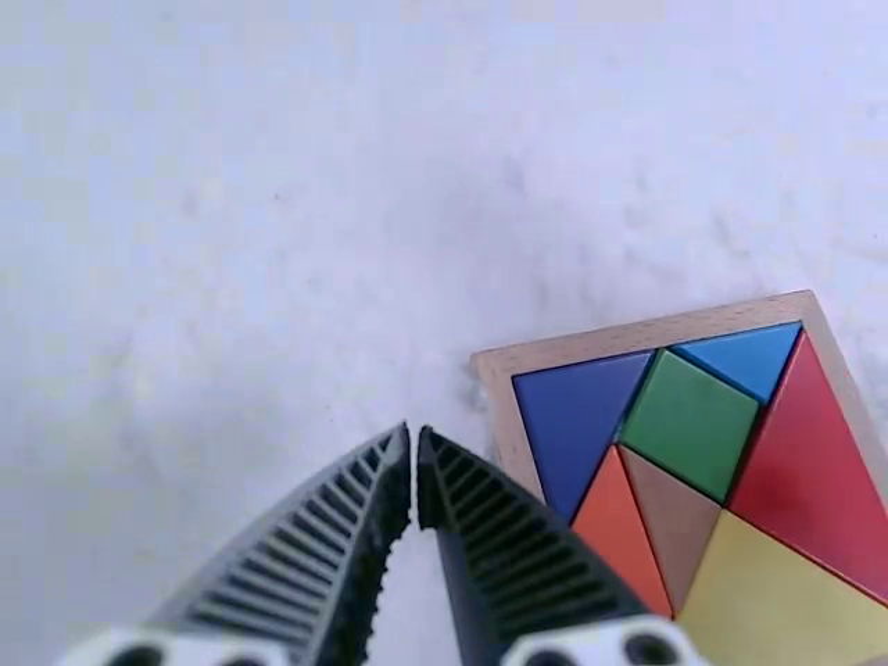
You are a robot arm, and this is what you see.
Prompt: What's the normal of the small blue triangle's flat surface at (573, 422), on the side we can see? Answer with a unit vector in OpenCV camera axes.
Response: x=0.08, y=-0.37, z=-0.92

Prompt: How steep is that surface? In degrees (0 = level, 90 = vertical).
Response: 2°.

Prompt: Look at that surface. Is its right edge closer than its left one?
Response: No.

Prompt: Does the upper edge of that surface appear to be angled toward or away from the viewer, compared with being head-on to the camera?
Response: Away from the viewer.

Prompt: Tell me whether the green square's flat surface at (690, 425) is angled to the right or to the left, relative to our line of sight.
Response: To the right.

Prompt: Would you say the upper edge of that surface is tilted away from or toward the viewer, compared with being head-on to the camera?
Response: Away from the viewer.

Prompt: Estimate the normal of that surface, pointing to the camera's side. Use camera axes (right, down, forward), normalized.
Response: x=0.12, y=-0.36, z=-0.93

